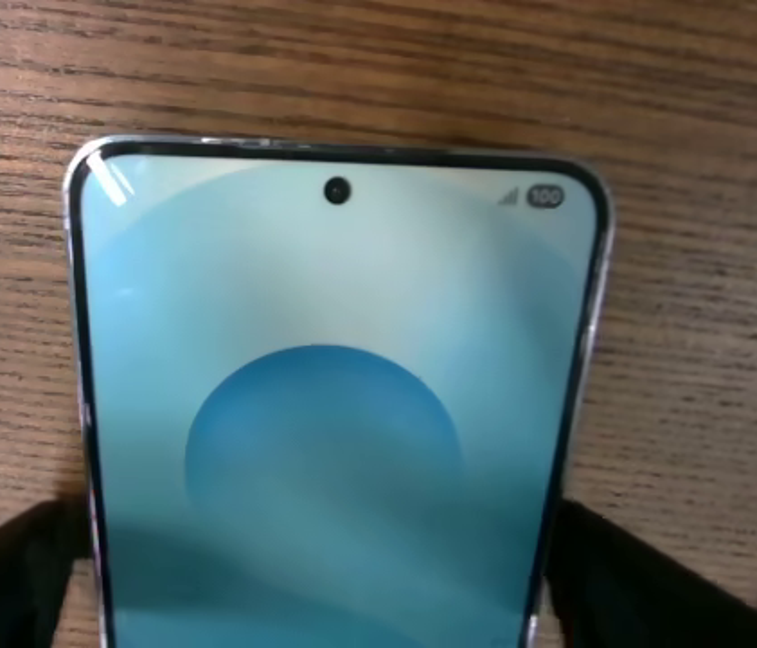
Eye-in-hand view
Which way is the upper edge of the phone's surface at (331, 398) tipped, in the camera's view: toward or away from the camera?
toward the camera
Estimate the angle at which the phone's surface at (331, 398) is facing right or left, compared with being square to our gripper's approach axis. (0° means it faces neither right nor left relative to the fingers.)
left by 1 degree
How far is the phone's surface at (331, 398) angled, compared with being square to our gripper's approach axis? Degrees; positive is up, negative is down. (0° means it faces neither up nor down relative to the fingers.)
10
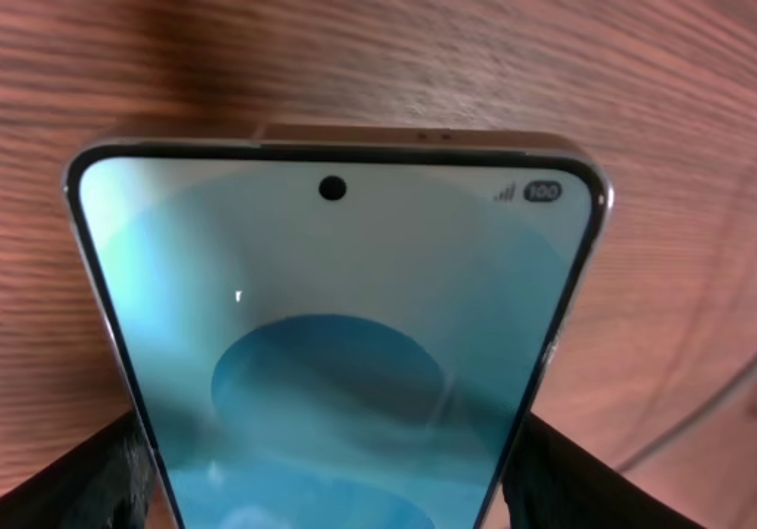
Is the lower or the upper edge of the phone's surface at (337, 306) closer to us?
the upper edge
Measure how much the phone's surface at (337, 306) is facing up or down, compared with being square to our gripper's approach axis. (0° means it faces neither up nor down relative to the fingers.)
down by 7 degrees
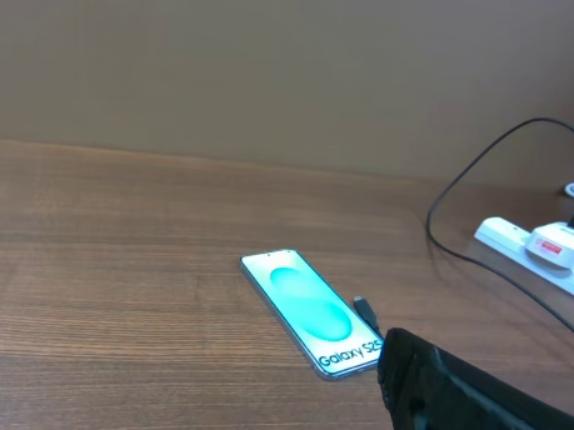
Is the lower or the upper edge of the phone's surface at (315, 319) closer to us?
the lower edge
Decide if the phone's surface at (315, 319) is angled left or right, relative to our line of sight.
right
